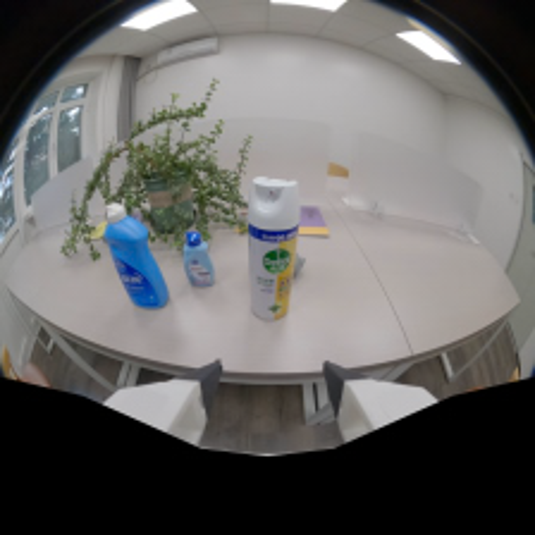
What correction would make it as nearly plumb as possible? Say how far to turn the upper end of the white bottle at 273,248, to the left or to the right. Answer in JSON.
{"turn": "none", "degrees": 0}
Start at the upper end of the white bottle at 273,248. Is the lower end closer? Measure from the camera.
No.
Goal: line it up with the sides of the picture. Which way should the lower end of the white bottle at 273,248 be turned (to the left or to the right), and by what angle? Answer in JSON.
{"turn": "right", "degrees": 4}
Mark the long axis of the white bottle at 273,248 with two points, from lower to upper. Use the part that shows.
269,319 and 278,178
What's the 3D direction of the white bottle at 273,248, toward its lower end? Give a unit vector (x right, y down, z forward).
(-0.04, 0.82, 0.57)
